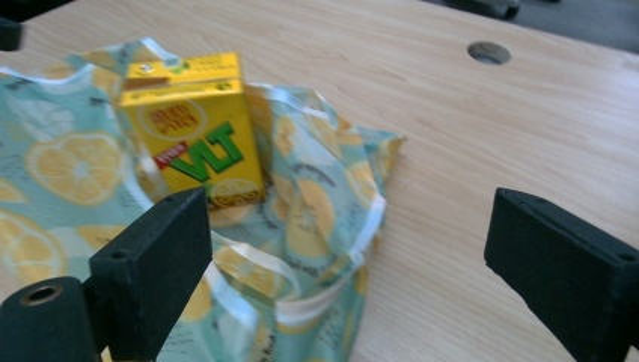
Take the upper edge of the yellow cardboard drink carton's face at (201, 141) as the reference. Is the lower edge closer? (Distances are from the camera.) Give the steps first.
Normal (right, down, forward): [0.17, 0.72, -0.67]
Result: no

